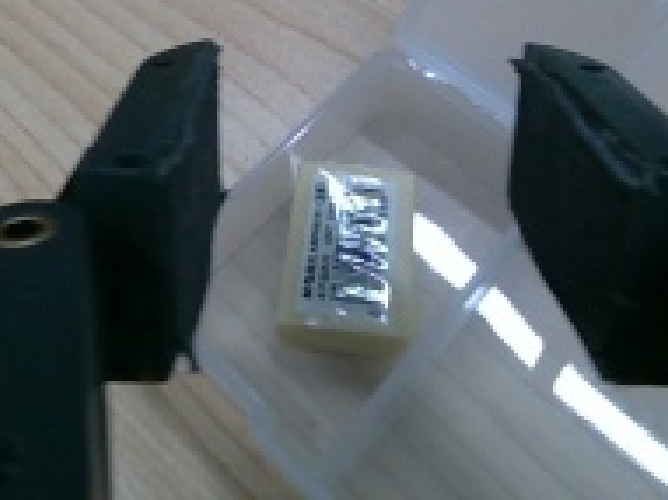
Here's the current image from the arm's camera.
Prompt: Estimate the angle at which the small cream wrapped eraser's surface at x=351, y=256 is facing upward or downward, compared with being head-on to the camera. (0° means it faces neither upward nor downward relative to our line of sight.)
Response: upward by 27 degrees

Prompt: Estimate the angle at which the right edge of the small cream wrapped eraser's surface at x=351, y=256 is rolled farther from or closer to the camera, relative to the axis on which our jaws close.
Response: closer to the camera by 1 degree

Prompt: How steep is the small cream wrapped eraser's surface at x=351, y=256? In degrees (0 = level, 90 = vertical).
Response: 3 degrees

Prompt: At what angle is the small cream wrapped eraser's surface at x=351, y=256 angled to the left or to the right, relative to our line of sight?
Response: to the right by 3 degrees

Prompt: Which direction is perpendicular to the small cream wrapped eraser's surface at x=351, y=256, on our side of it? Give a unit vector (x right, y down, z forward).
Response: x=0.02, y=-0.46, z=-0.89

